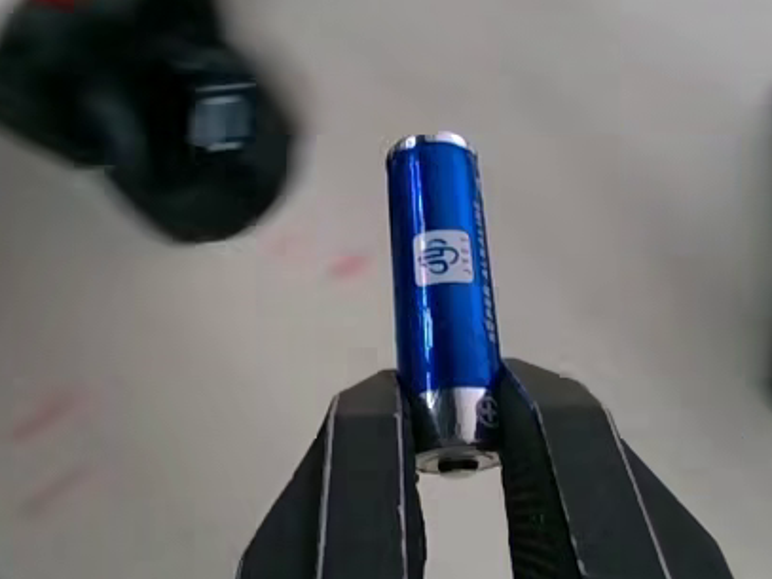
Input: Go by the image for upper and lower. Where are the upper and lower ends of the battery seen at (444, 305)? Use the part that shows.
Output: (430, 134) and (458, 473)
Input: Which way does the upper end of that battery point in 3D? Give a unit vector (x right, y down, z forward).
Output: [-0.04, -0.87, 0.49]
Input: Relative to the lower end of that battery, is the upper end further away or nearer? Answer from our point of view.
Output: further away
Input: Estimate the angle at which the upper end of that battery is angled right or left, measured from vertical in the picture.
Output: 5° left
